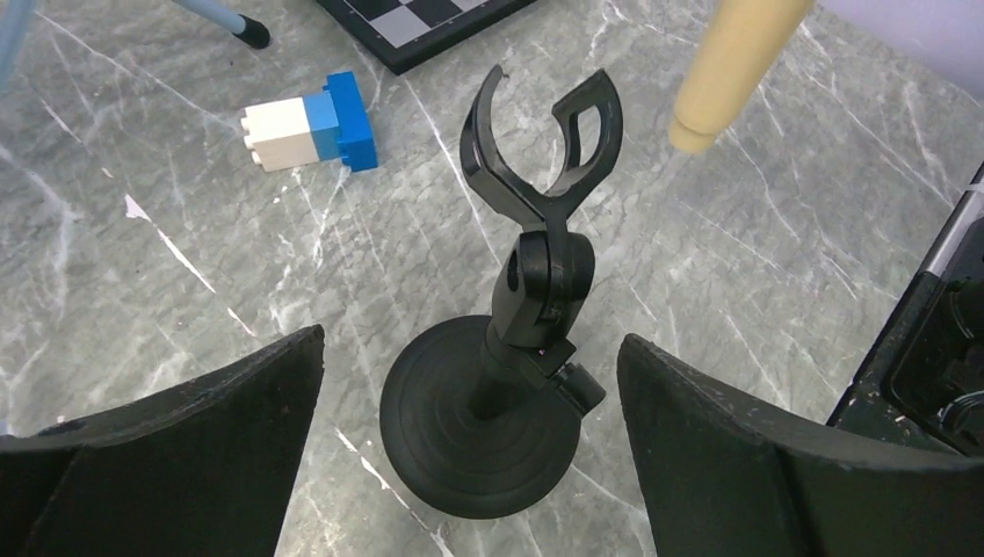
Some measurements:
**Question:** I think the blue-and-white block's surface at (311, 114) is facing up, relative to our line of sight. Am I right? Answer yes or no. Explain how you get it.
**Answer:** Normal (right, down, forward): [0.10, -0.41, -0.91]
Result: Yes

